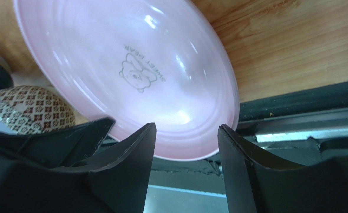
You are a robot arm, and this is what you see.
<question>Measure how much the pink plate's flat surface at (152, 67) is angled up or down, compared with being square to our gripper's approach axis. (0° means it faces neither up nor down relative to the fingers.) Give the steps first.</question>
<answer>Normal (right, down, forward): (-0.44, 0.63, -0.64)
Fingers: (0.04, -0.77, 0.63)
Result: up by 8°</answer>
